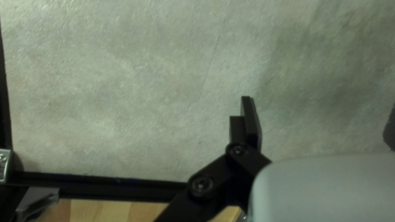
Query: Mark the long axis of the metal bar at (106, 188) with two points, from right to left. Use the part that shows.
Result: (185, 195) and (7, 179)
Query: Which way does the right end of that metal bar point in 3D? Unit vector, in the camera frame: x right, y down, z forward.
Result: [0.95, 0.20, 0.25]
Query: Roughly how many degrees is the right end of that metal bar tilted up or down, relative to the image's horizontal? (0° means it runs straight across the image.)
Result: Down by 5°.
